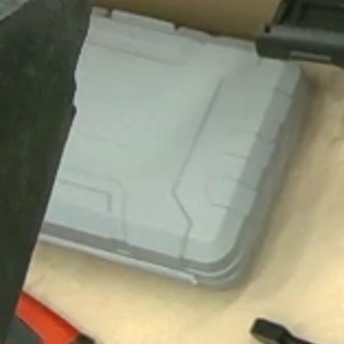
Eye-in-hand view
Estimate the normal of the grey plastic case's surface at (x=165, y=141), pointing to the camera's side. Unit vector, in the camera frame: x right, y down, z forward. [-0.21, -0.42, -0.88]
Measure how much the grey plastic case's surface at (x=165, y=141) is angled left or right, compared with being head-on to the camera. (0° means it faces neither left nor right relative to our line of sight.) left by 14 deg
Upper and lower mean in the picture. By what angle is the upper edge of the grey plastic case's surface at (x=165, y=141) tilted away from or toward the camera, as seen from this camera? away by 27 deg
